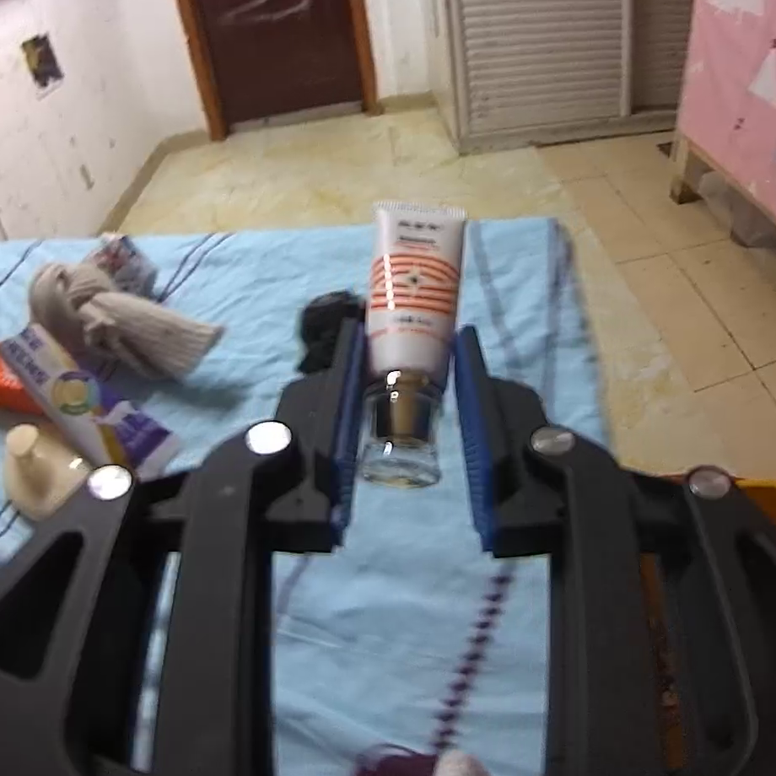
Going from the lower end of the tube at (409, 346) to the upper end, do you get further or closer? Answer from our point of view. further
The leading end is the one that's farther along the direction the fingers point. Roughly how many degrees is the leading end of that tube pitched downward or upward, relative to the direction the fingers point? 37° up
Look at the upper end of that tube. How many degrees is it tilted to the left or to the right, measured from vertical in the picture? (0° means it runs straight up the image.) 4° right
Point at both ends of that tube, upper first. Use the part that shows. (418, 204) and (399, 486)
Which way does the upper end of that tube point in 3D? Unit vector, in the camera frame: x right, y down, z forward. [0.08, -0.94, 0.33]
